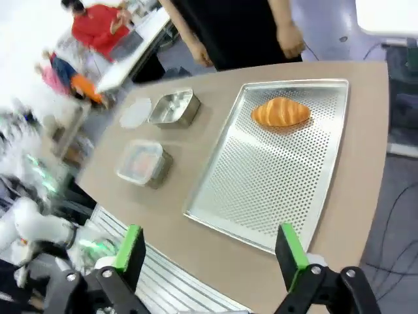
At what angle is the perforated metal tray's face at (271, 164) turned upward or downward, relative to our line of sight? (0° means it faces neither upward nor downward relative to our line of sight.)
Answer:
up by 28°
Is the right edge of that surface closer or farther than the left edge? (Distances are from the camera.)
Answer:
closer
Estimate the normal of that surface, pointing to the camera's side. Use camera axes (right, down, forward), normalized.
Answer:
[-0.56, -0.47, -0.68]
